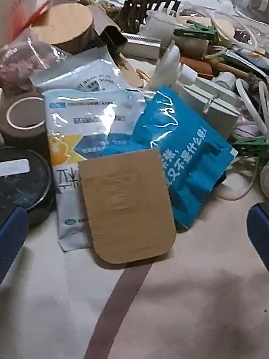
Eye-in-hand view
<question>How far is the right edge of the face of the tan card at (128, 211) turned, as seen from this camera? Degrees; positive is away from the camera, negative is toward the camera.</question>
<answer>7</answer>
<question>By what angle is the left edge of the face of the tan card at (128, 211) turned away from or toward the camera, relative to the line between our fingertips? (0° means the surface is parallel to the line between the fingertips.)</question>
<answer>Toward by 8°</answer>
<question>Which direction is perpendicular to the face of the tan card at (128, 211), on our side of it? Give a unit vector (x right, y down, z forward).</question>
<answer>[0.14, -0.06, -0.99]</answer>
